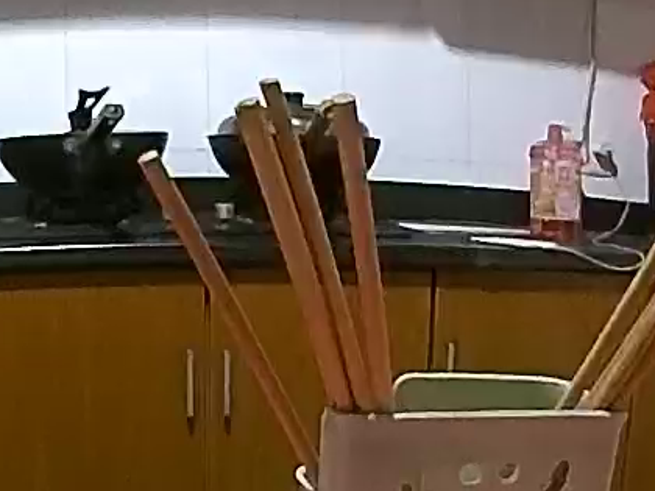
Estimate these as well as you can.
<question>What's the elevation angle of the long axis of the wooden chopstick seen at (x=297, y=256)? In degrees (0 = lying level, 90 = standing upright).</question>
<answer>65°</answer>
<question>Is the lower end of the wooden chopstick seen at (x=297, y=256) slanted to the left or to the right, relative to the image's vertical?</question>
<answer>To the right</answer>
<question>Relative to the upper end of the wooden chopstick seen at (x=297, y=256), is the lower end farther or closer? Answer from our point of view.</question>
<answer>Farther</answer>
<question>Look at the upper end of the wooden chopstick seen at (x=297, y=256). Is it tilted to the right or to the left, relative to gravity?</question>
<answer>To the left</answer>
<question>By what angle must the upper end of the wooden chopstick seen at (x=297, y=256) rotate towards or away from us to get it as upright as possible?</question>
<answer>Turn it away from us by 18°</answer>
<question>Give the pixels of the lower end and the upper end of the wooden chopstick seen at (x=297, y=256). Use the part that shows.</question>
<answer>(x=345, y=412) and (x=244, y=101)</answer>
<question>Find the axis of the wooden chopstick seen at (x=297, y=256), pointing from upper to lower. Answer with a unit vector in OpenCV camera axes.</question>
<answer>(0.27, 0.90, 0.35)</answer>
